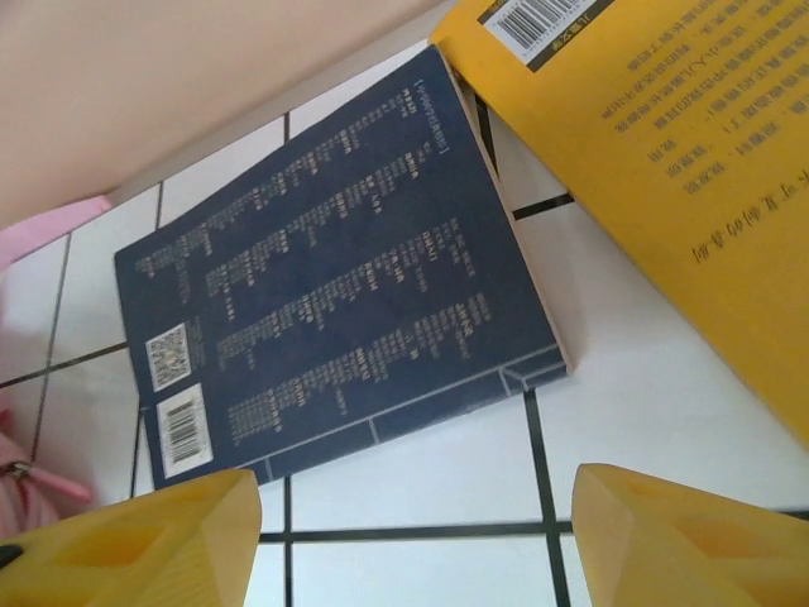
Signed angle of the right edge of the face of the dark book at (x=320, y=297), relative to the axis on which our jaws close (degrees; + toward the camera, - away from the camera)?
27

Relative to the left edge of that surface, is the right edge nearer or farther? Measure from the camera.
nearer

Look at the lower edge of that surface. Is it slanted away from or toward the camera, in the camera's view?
toward

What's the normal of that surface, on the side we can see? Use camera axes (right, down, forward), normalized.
[-0.48, -0.18, -0.86]

